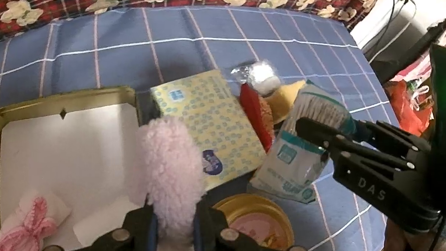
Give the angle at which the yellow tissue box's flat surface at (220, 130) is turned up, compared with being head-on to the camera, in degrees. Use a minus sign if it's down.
23
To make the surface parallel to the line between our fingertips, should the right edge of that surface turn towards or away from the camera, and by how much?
Turn it 6° towards the camera.
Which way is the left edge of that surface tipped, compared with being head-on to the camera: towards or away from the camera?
Towards.
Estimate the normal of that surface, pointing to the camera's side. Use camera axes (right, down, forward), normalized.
[0.31, -0.39, -0.87]
